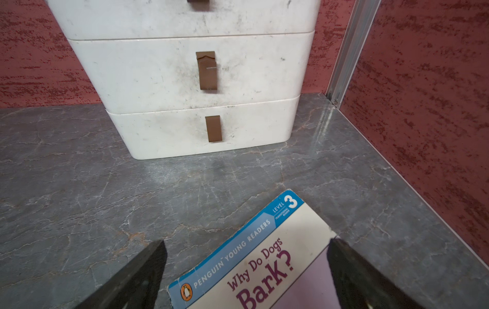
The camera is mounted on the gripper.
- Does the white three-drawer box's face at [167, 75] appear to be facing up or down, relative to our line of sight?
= Down.
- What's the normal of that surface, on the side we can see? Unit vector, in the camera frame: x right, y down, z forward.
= x=0.18, y=0.67, z=-0.72
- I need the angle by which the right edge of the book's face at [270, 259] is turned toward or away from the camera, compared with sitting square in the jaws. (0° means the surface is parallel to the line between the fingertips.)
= 6 degrees toward the camera.
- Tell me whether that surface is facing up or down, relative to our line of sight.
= Up.
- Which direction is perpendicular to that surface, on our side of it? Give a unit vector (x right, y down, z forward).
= x=-0.10, y=-0.62, z=-0.78
